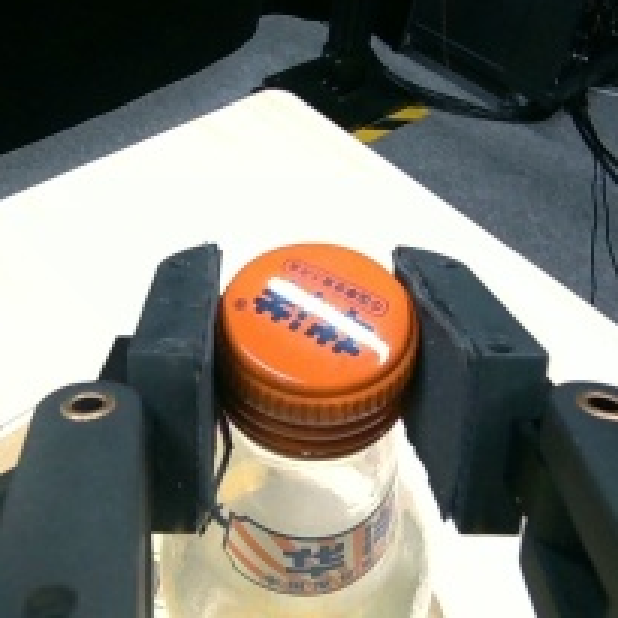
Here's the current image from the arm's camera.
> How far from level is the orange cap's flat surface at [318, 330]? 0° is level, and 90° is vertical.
1 degree
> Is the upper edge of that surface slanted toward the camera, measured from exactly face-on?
no
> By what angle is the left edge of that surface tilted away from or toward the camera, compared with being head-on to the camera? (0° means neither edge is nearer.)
toward the camera by 7 degrees
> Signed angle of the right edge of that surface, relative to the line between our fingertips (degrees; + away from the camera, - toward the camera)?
1
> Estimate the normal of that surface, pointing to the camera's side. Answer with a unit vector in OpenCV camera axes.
(0.09, -0.62, -0.78)
